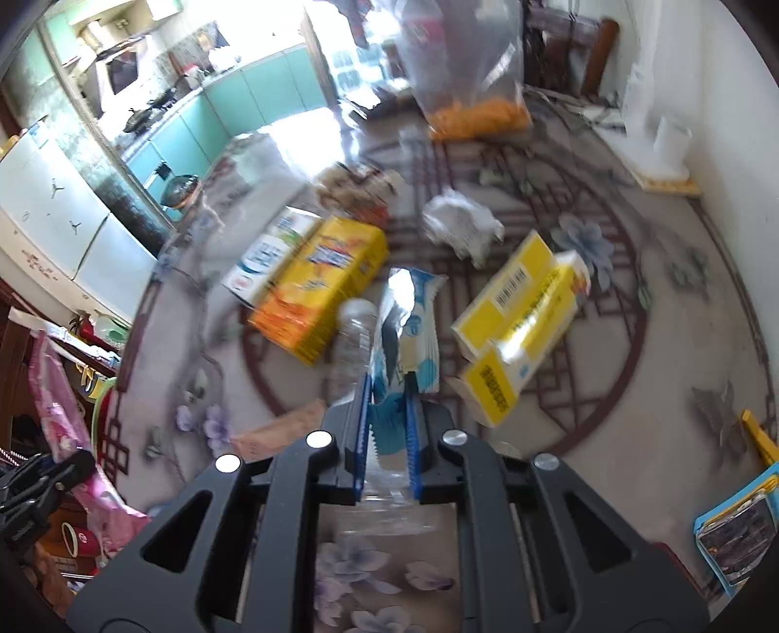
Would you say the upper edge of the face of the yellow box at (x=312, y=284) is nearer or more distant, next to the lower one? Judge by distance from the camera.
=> more distant
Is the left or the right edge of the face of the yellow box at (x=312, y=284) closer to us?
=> the right edge
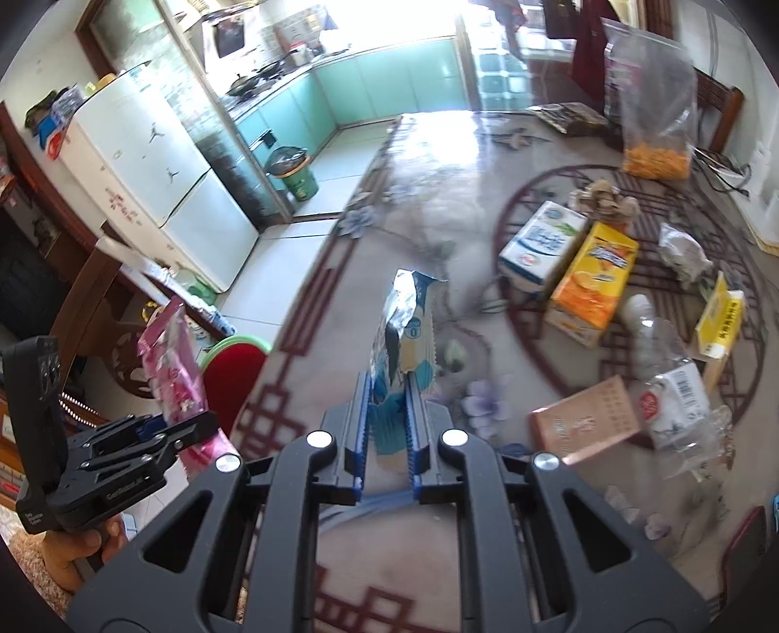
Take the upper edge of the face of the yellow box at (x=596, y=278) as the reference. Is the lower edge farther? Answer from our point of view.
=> no
